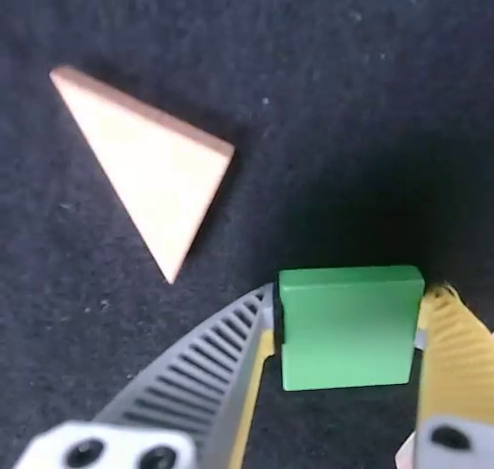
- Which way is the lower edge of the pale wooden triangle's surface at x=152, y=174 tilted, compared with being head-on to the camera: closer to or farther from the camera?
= farther
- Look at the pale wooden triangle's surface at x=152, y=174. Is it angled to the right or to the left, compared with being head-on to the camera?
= left
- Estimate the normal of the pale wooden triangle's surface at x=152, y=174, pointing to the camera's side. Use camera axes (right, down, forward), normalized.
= [-0.15, 0.52, -0.84]
